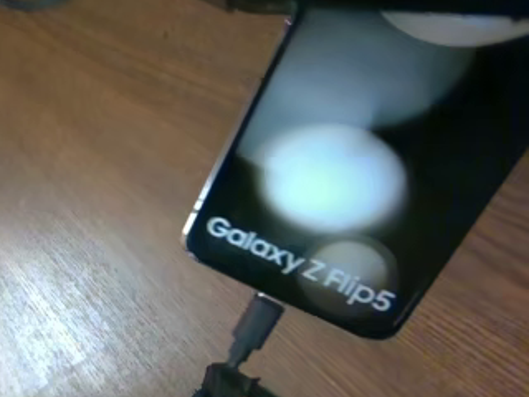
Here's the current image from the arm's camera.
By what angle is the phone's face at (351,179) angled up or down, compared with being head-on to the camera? 6 degrees down
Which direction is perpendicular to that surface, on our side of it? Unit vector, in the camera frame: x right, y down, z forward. x=0.03, y=0.13, z=-0.99
